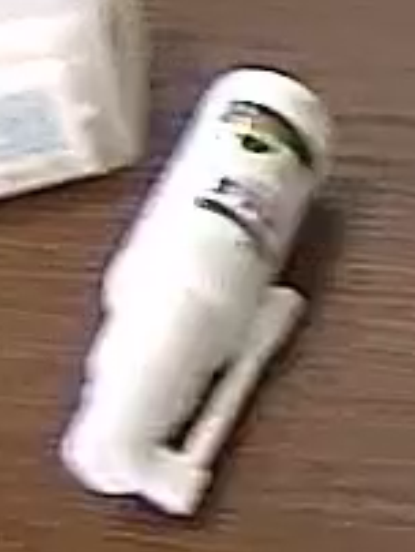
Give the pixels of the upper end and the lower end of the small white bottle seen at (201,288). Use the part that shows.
(282,72) and (129,507)
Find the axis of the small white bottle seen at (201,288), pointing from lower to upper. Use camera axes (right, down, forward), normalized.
x=0.30, y=-0.78, z=0.55
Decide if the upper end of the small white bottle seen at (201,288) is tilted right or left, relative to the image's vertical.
right
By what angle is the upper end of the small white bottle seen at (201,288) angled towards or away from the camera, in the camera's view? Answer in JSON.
{"direction": "away", "degrees": 34}
